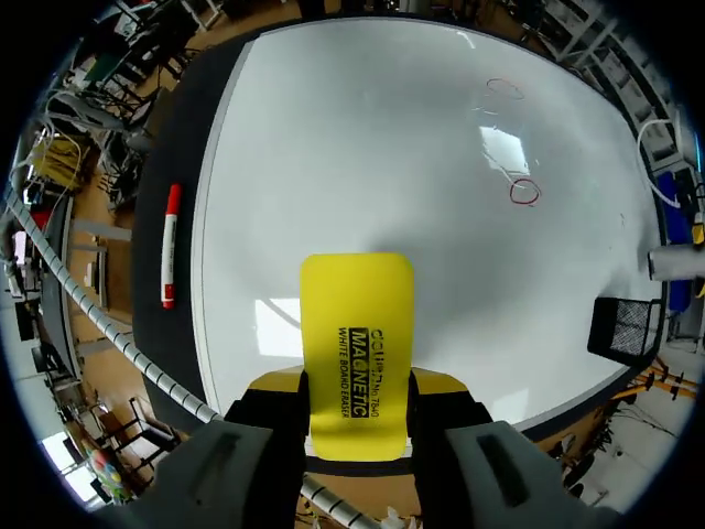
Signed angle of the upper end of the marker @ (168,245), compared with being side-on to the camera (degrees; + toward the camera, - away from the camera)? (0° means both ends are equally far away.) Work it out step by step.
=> Ends: upper (177,184); lower (168,308)
Axis, lower to upper (right, down, forward): (0.00, -1.00, 0.05)
Result: -7
